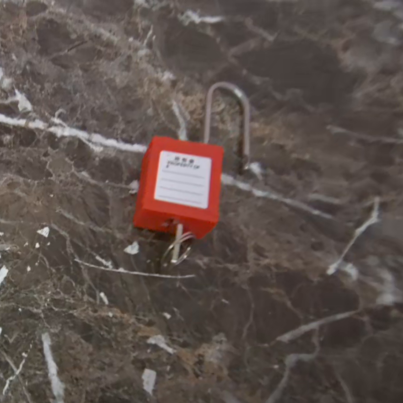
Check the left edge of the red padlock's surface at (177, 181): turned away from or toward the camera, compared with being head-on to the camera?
toward

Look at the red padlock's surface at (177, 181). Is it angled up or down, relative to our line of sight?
up

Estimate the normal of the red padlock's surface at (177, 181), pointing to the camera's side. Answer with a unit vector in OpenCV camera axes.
(0.39, -0.49, -0.78)

